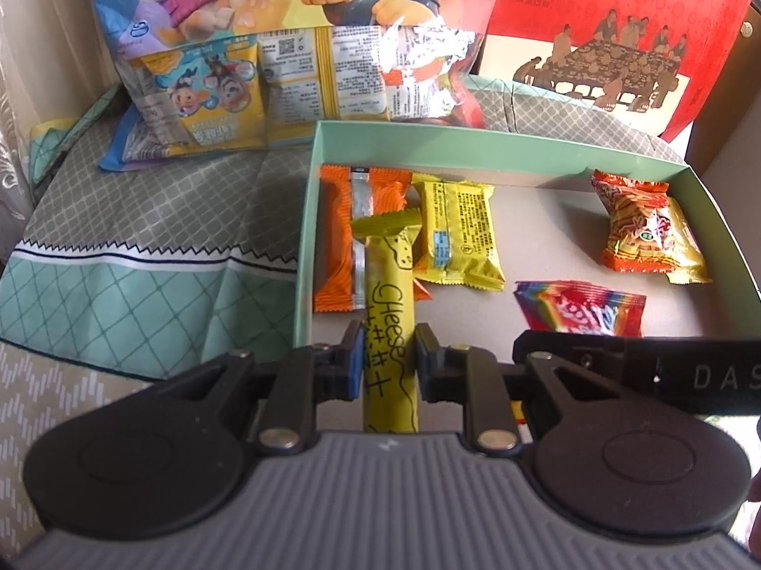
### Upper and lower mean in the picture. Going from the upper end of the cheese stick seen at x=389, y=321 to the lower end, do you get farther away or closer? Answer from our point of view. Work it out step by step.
Ends: lower x=387, y=433; upper x=391, y=208
Axis, upper to lower (right, down, forward): [-0.02, 0.94, -0.33]
Result: Closer

